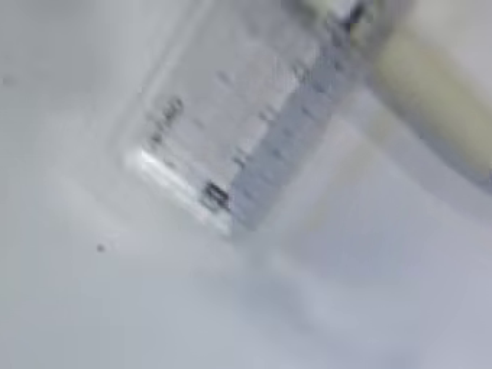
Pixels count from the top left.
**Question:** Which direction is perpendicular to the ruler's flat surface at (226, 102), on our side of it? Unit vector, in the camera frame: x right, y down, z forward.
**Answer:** (-0.37, 0.08, -0.93)

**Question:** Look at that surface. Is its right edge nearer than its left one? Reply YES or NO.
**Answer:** YES

